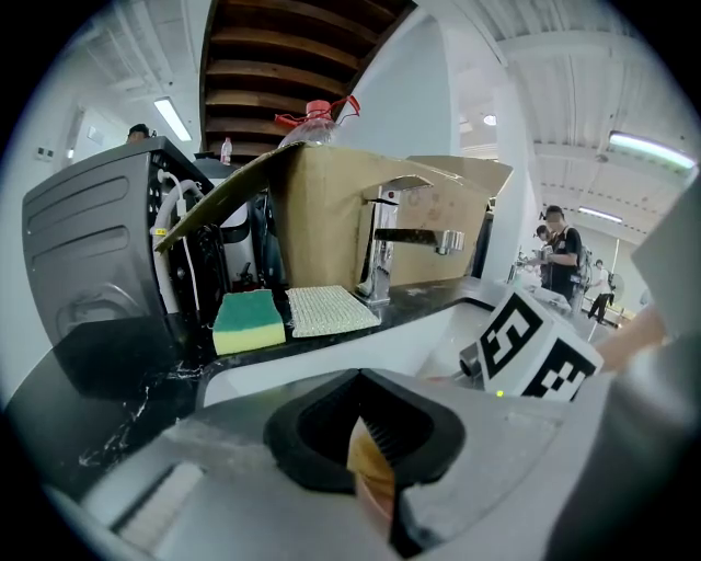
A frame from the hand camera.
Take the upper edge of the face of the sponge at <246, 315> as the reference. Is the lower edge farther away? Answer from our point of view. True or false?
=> false
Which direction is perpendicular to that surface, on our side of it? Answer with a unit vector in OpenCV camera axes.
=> [0.09, -0.95, -0.30]
